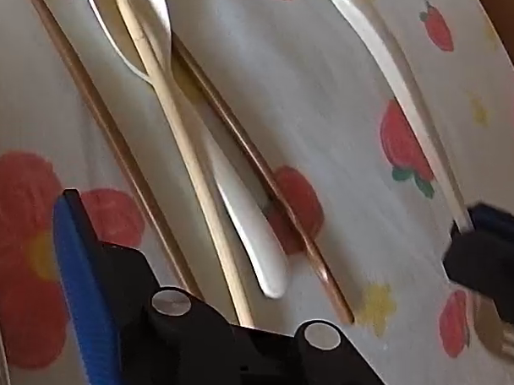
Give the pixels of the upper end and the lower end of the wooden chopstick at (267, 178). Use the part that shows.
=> (166, 38) and (353, 323)
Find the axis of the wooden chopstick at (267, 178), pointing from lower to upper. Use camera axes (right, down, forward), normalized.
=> x=-0.57, y=-0.81, z=-0.18
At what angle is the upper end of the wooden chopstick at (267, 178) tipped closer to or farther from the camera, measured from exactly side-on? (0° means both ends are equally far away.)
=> 11° closer
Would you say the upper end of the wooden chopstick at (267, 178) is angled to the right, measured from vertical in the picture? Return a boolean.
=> false
